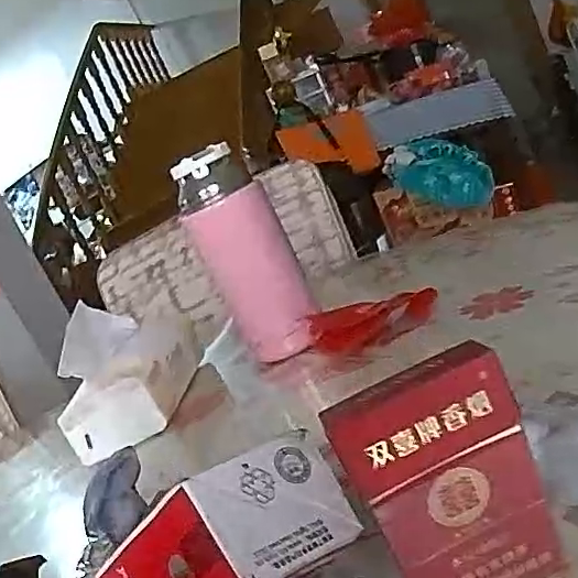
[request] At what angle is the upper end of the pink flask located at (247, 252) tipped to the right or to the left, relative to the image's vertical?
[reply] left by 26 degrees
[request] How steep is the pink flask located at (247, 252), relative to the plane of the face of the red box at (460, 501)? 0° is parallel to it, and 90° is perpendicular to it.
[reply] 3 degrees
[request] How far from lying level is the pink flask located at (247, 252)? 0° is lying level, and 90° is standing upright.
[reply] 87 degrees
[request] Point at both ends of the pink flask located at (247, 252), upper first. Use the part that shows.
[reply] (199, 152) and (297, 353)
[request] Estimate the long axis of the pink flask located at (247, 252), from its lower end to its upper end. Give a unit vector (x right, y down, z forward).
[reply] (-0.43, -0.89, -0.17)
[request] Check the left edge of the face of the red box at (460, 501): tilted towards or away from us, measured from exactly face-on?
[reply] towards
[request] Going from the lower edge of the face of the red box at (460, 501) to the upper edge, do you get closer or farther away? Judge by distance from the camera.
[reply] closer
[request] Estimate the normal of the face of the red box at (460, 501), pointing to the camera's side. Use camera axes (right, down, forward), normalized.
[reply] (0.13, 0.18, -0.98)
